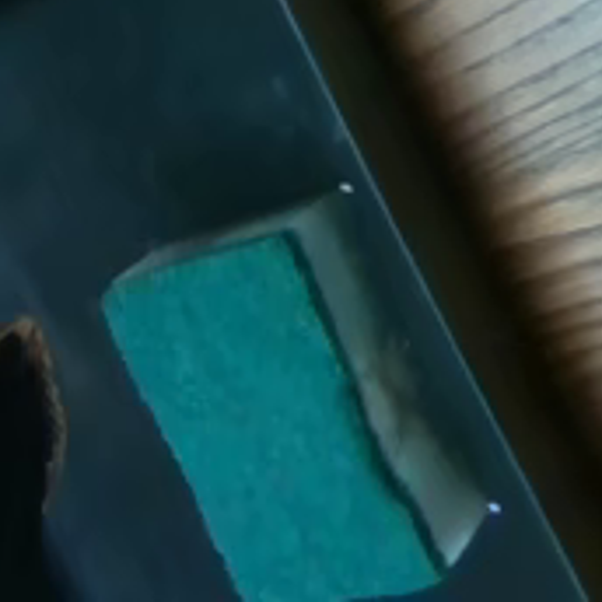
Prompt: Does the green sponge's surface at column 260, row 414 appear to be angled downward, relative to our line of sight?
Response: Yes.

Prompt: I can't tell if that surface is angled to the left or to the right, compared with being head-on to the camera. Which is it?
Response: To the left.

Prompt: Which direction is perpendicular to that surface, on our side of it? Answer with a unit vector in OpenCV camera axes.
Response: (-0.46, 0.45, -0.77)

